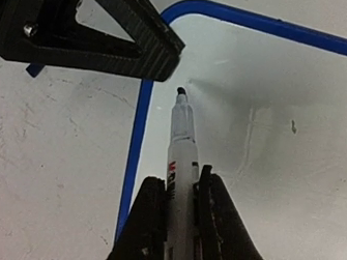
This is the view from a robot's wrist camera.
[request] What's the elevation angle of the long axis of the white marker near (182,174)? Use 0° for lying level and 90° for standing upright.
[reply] 28 degrees.
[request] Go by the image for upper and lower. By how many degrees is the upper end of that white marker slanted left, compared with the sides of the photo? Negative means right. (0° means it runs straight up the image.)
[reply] -2
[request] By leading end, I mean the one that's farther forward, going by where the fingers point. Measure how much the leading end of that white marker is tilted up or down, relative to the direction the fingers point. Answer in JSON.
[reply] {"direction": "down", "degrees": 7}
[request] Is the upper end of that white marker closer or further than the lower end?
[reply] Further.
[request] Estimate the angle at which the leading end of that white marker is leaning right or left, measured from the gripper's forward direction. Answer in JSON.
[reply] {"direction": "right", "degrees": 2}
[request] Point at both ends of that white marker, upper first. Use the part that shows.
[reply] (184,88) and (179,259)
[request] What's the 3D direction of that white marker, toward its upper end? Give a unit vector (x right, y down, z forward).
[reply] x=0.04, y=-0.62, z=0.79
